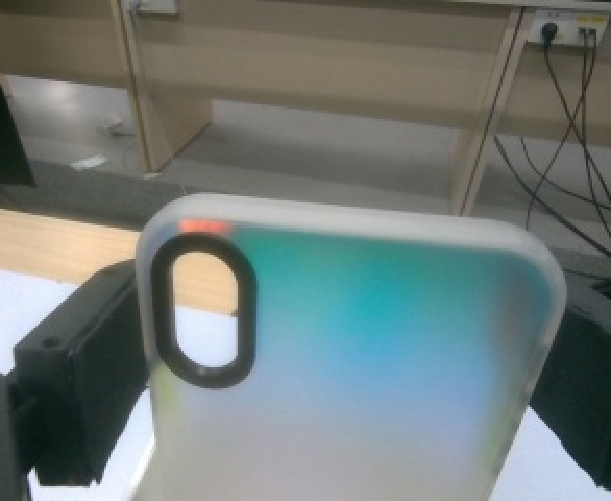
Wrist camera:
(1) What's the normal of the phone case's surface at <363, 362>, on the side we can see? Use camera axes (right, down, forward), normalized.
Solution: x=-0.03, y=0.42, z=-0.91
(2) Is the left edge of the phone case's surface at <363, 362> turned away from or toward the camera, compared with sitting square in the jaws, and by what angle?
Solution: 4° away
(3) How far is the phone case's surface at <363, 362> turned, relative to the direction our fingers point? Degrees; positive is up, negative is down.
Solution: -7
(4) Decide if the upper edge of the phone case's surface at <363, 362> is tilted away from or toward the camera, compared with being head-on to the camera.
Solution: toward
